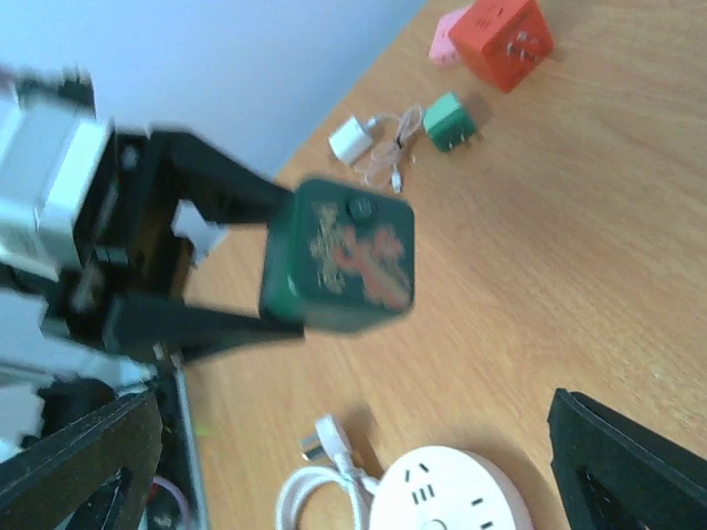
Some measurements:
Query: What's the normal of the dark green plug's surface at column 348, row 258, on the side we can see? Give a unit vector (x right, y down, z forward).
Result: (0.36, -0.28, -0.89)
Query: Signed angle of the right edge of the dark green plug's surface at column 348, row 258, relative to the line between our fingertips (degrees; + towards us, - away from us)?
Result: -21
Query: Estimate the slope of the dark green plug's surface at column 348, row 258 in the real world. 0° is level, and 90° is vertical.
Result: 60°.
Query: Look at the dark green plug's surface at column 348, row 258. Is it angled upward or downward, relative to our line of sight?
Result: Upward.
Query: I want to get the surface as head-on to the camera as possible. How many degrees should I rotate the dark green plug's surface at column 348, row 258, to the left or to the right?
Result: Turn it 21° to the left.
